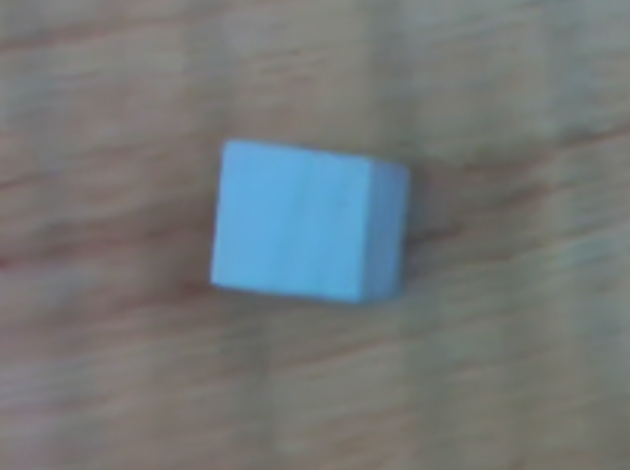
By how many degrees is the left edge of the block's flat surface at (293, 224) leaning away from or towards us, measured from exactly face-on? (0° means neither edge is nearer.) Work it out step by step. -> Normal (right, down, forward): [-0.26, -0.04, -0.97]
Result: away by 16 degrees
